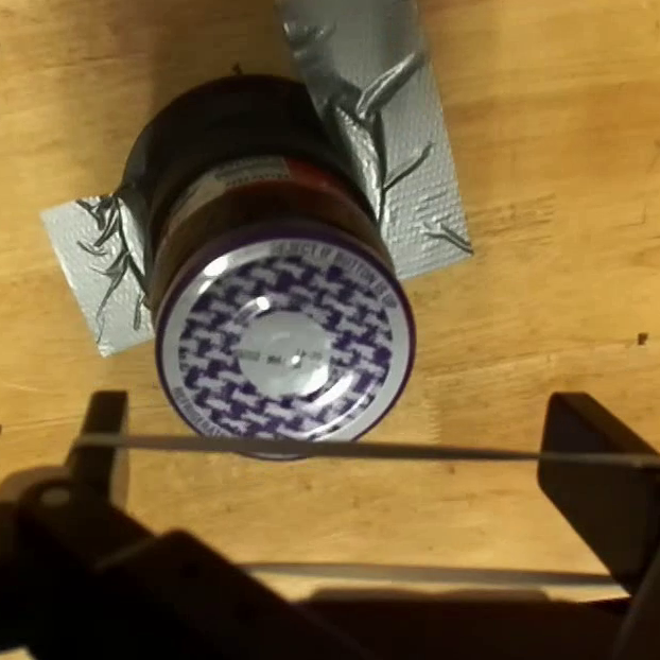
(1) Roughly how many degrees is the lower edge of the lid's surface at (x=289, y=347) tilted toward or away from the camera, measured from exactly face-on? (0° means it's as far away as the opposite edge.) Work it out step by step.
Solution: Normal (right, down, forward): (0.16, 0.45, -0.88)
Result: 28 degrees away
